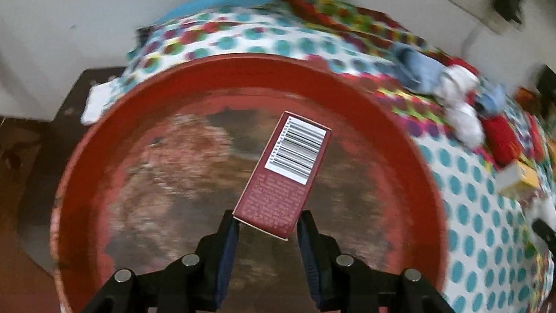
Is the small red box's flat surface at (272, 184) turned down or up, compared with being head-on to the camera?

up

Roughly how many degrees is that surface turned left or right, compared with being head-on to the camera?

right by 1 degree

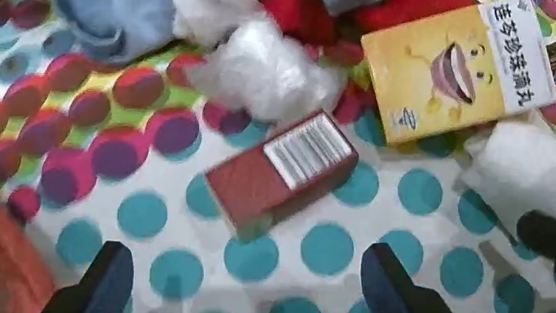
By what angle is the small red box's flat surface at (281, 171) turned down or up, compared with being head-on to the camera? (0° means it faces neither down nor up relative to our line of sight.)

up by 21 degrees

